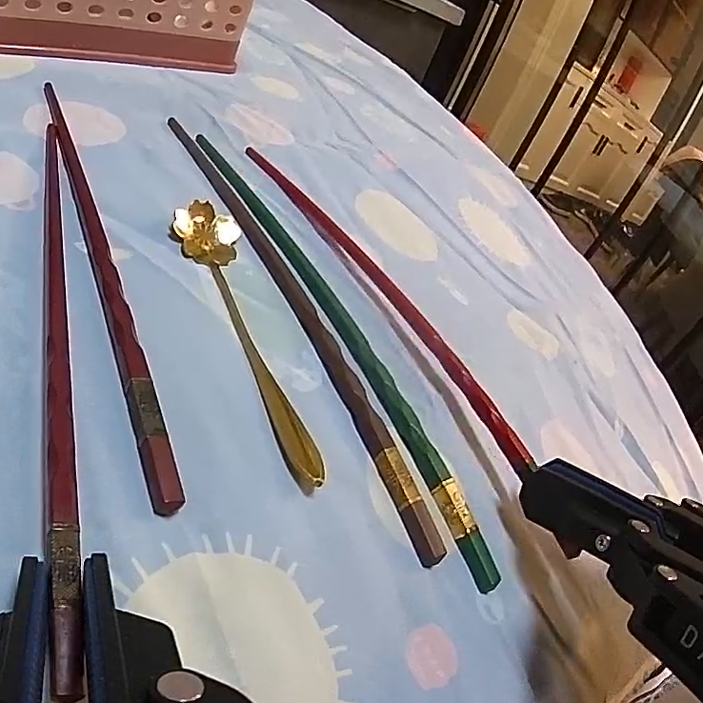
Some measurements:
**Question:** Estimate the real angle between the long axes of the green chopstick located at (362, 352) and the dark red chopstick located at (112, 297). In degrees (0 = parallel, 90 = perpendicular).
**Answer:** 8°

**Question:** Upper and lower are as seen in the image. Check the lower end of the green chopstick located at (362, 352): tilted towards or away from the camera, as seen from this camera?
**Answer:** towards

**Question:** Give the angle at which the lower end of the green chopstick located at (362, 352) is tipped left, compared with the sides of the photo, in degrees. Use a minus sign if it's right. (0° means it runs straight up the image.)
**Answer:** -33

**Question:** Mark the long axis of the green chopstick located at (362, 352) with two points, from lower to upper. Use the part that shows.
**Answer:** (491, 590) and (197, 135)

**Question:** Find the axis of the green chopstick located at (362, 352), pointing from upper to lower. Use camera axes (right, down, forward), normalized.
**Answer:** [0.51, 0.76, -0.40]

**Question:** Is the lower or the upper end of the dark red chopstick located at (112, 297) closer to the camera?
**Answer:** lower

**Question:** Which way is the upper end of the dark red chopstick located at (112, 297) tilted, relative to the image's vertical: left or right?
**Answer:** left

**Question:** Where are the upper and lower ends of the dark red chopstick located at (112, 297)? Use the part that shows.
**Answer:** (46, 83) and (171, 514)

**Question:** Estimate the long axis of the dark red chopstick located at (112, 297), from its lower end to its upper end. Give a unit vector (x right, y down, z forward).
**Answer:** [-0.41, -0.77, 0.49]

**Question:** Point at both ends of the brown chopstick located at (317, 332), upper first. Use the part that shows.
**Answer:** (169, 118) and (434, 564)

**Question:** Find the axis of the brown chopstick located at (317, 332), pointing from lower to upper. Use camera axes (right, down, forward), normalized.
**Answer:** [-0.47, -0.77, 0.43]

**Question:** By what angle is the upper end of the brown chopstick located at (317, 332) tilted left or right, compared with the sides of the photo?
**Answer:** 31° left

